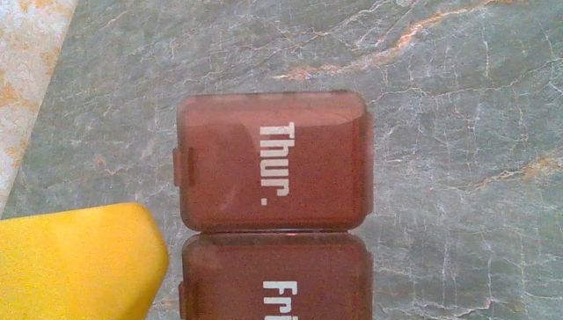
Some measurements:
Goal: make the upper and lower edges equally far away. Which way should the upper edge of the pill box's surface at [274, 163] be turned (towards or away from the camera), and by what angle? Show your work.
Normal (right, down, forward): [-0.09, -0.07, -0.99]
Result: Turn it 3 degrees towards the camera
